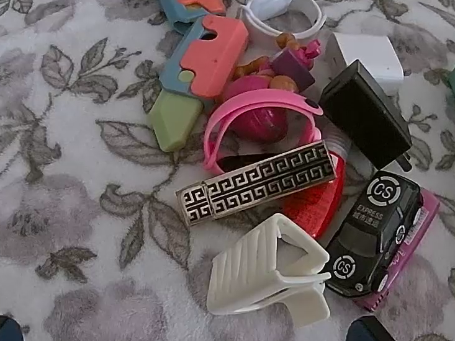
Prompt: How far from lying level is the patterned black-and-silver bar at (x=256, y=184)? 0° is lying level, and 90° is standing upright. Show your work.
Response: Ends: left (x=181, y=210); right (x=330, y=158)
Axis, right to left (right, down, forward): x=-0.92, y=0.34, z=0.18
Up: x=0.01, y=-0.44, z=-0.90
Result: 18 degrees

